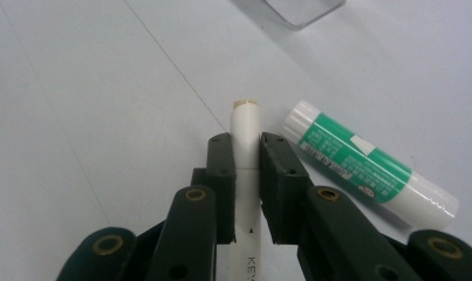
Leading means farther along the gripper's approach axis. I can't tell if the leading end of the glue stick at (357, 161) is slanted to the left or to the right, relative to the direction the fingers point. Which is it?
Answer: to the left
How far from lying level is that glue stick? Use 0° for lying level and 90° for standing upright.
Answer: 1°
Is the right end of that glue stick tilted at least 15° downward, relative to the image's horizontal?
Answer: yep
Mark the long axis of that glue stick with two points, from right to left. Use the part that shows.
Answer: (447, 223) and (289, 113)
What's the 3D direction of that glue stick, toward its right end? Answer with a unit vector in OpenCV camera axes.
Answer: [0.78, 0.60, -0.20]
